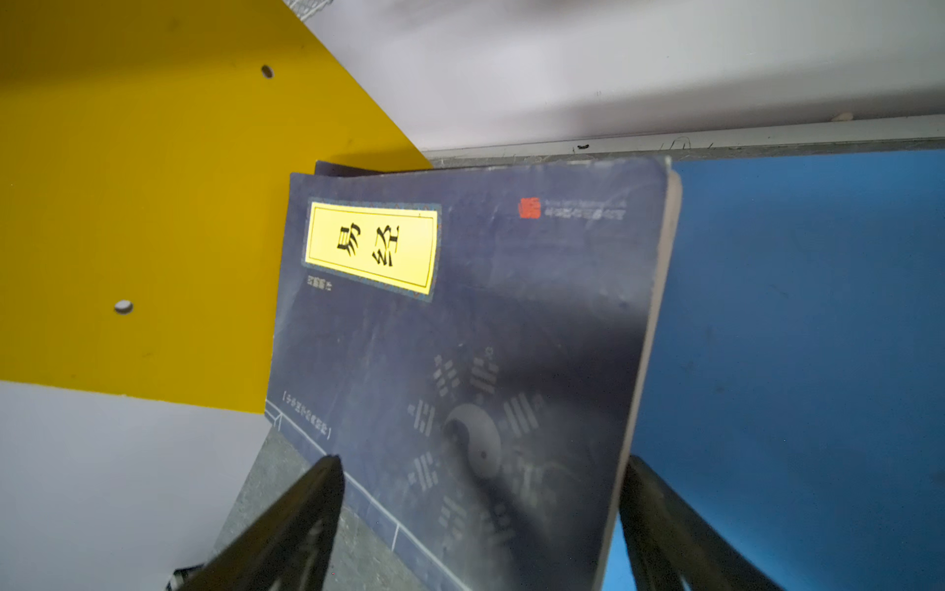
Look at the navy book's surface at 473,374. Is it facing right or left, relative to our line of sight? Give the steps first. Normal (right, down, forward): [-0.60, -0.10, -0.79]
Result: Left
